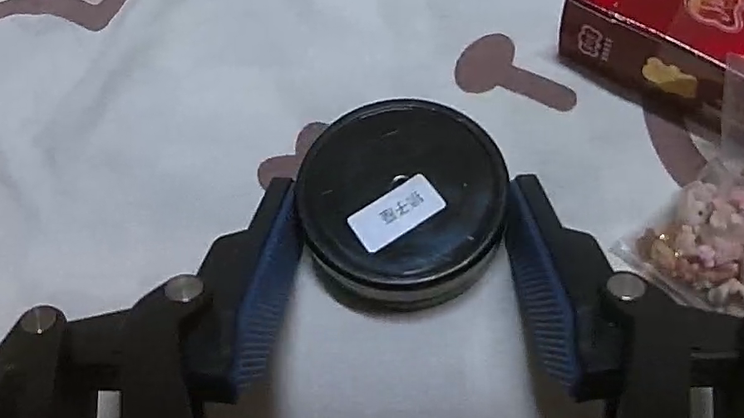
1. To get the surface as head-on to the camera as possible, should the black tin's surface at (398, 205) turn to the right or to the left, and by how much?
Turn it 3 degrees right.
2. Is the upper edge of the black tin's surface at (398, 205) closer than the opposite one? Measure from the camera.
No.
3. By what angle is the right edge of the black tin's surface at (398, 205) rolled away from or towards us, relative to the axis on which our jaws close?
3 degrees towards.
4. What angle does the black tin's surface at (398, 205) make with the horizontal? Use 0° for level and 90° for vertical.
5 degrees.
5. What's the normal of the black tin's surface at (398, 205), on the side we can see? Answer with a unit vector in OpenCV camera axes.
[-0.09, -0.34, -0.94]
